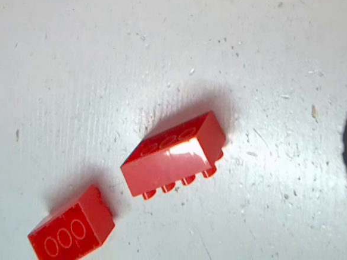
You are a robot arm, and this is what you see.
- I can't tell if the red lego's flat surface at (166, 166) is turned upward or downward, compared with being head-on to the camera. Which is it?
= downward
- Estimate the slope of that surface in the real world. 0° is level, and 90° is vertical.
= 1 degree
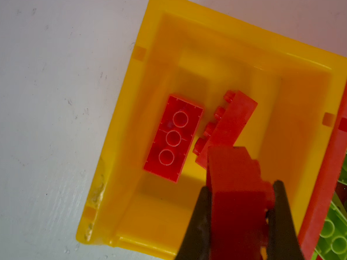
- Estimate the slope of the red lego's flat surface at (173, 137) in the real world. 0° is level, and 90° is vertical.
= 4 degrees
